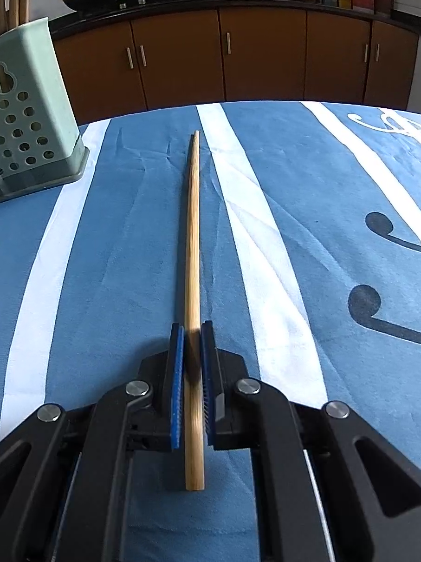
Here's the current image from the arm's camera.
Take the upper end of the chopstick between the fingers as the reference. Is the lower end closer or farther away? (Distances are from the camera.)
Closer.
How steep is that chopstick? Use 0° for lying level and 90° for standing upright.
1°.
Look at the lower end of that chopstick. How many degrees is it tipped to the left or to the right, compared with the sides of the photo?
0°.
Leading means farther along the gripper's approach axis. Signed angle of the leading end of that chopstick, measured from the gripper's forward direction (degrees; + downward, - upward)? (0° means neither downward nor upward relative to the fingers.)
-35
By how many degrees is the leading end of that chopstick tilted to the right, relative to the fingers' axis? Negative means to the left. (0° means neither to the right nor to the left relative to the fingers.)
0
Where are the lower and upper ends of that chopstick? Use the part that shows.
(192, 490) and (193, 130)
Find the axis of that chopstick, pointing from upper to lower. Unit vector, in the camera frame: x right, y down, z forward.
x=0.03, y=0.81, z=-0.58
